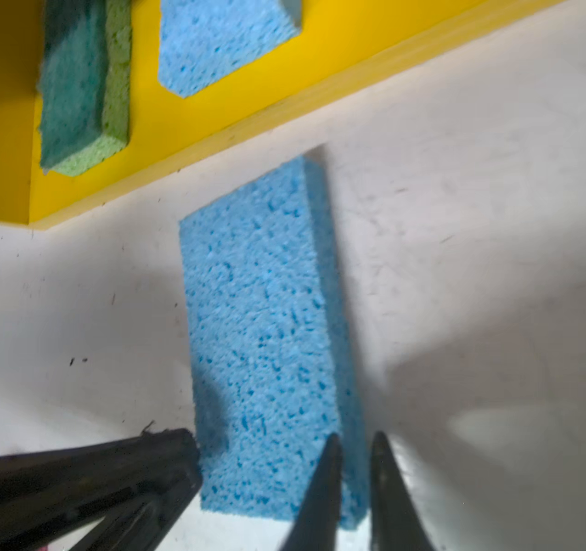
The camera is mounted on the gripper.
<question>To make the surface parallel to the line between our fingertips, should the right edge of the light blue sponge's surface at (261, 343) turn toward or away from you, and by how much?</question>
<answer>turn it away from me by 29 degrees</answer>
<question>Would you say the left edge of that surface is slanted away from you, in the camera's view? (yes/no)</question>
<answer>yes</answer>
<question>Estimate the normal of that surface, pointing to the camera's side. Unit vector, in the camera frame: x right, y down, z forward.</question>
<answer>[-0.64, -0.05, -0.77]</answer>
